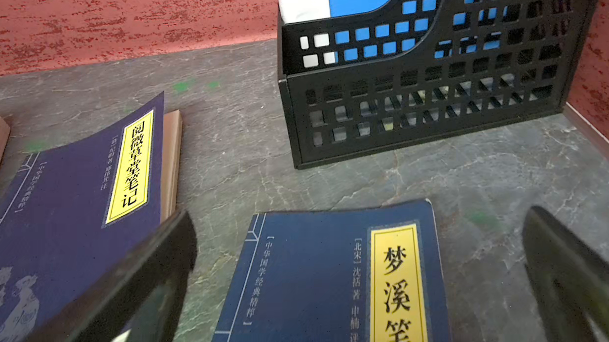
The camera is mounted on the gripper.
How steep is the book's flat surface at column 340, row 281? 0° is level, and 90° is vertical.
7°
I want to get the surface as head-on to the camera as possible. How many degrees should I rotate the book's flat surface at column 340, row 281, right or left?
turn it 14° right
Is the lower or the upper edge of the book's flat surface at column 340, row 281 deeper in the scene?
upper
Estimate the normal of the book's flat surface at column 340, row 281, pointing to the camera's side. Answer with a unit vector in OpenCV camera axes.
(-0.27, -0.66, -0.70)
